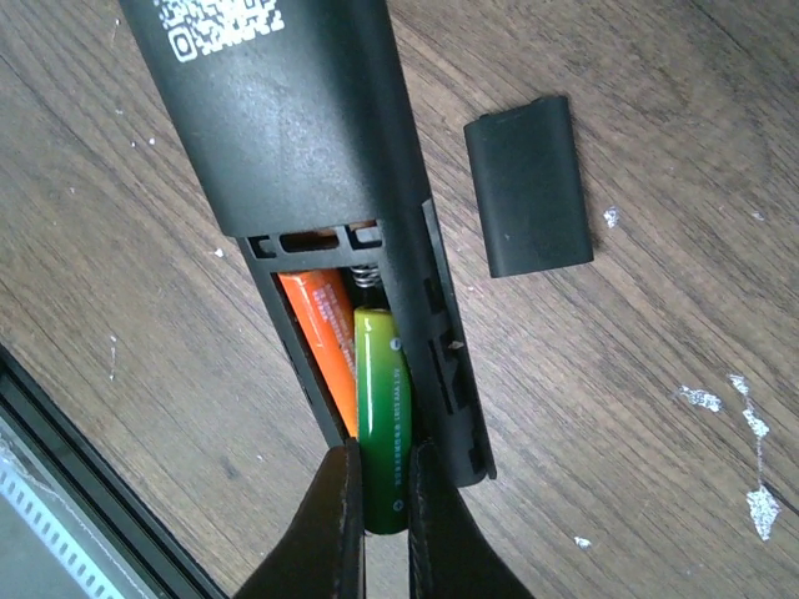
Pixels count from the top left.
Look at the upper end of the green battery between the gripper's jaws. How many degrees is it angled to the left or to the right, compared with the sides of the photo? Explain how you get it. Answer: Ends: upper (376, 307); lower (389, 533)
Result: 3° left
